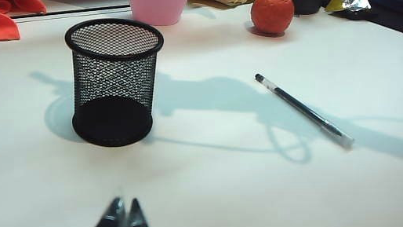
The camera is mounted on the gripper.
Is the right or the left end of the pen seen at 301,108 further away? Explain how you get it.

Ends: right 352,145; left 256,74
Axis, left to right (right, down, forward): (0.52, 0.55, -0.65)
Result: Left

